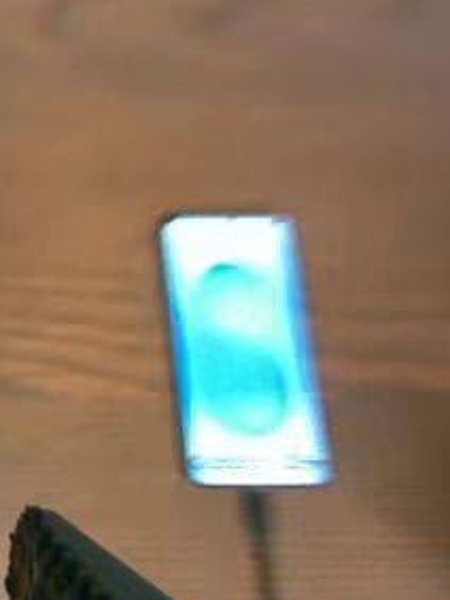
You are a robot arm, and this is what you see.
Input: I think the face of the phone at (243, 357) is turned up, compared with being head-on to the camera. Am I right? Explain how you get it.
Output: Normal (right, down, forward): (0.52, -0.20, -0.83)
Result: Yep
